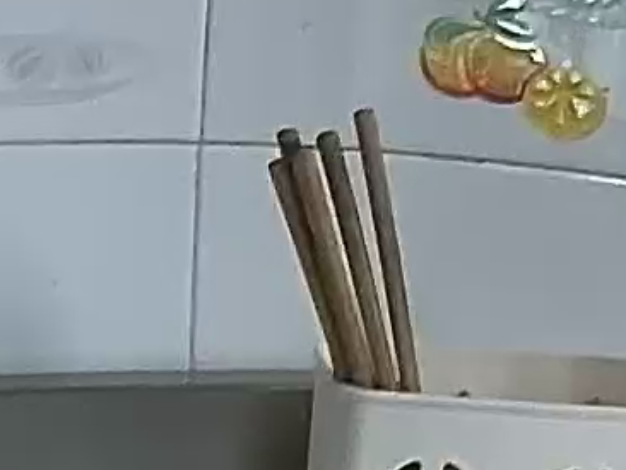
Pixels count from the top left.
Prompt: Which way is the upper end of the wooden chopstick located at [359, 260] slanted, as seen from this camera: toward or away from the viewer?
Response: toward the viewer

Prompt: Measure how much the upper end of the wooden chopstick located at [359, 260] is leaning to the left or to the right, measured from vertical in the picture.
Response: to the left by 14 degrees

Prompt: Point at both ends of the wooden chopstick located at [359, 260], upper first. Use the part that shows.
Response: [326, 131] and [390, 390]

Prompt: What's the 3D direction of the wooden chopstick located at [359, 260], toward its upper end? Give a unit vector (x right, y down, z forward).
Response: (-0.23, -0.85, -0.47)

